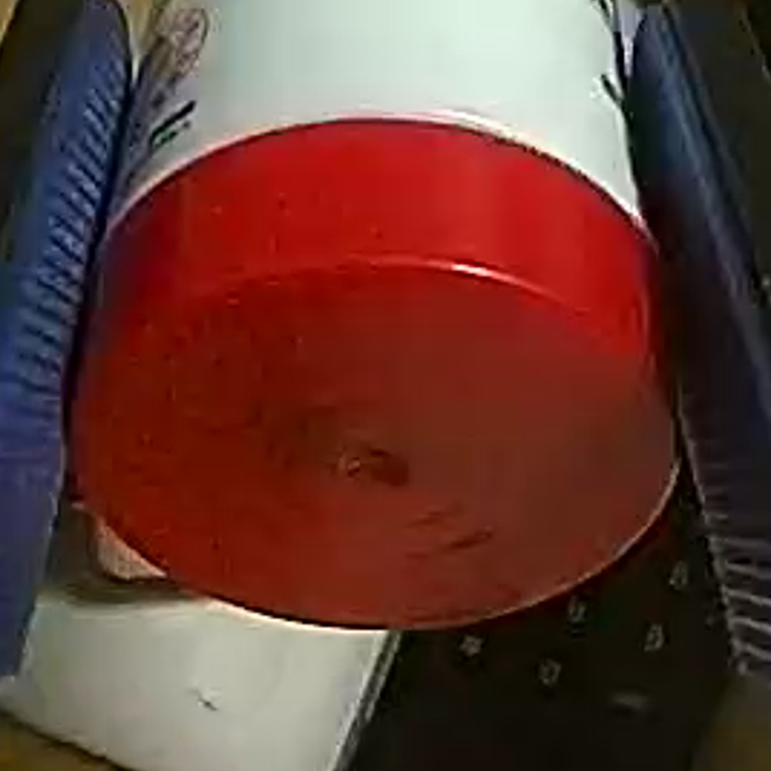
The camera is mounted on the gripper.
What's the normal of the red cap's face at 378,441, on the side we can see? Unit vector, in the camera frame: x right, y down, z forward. x=-0.02, y=0.74, z=-0.67
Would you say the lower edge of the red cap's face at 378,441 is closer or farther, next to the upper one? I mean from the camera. Farther.
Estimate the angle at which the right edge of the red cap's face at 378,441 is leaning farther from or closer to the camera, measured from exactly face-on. Closer by 2°.
